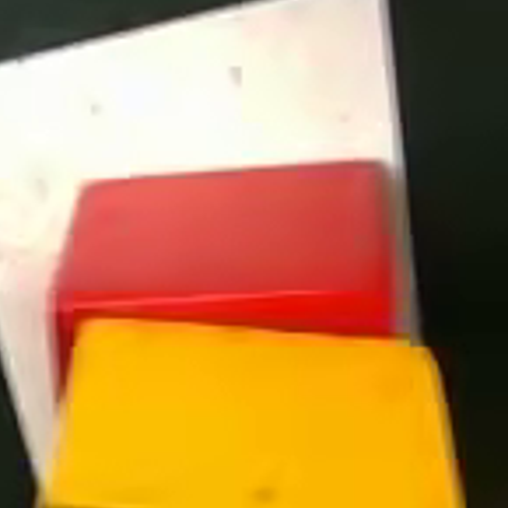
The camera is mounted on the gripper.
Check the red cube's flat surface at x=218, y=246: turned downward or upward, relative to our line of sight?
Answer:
upward
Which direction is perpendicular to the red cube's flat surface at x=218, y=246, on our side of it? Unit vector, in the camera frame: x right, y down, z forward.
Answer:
x=-0.03, y=-0.90, z=-0.43
